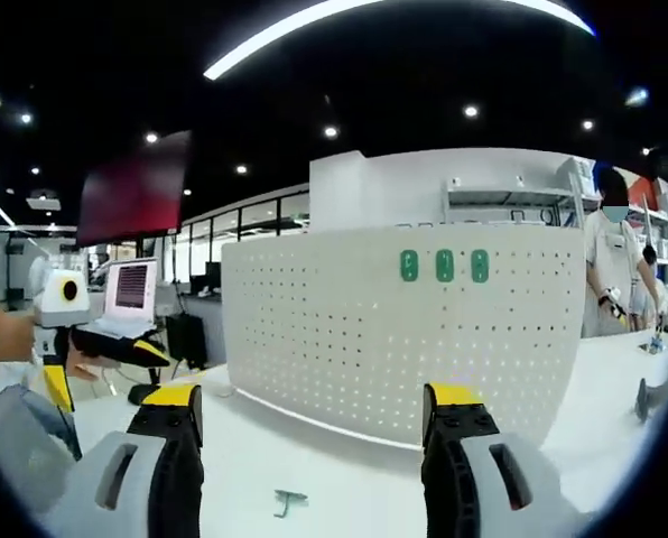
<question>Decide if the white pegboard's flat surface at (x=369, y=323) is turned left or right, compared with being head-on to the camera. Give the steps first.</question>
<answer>Normal (right, down, forward): x=-0.45, y=0.00, z=-0.89
Result: Left</answer>
